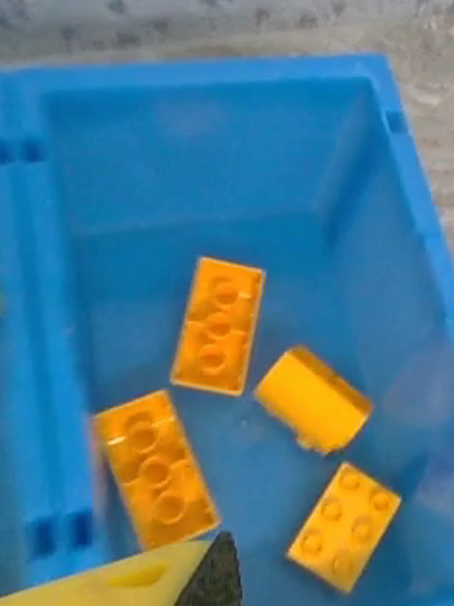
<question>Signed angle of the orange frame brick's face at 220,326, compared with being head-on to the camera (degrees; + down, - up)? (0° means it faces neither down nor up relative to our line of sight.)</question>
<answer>-19</answer>
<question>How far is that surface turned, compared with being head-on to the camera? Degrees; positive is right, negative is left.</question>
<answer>4</answer>
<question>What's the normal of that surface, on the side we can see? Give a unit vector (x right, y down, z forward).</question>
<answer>(0.08, -0.36, -0.93)</answer>
